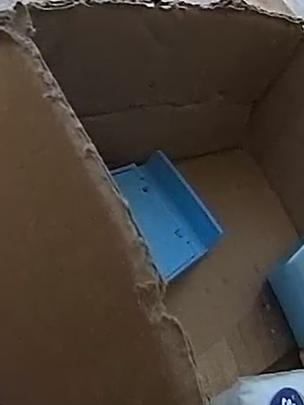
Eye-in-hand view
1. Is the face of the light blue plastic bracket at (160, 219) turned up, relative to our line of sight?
Yep.
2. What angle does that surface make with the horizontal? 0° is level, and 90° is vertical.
10 degrees.
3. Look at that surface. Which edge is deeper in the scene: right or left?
The right edge.
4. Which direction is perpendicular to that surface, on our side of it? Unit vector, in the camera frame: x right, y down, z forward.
(0.64, -0.61, -0.46)
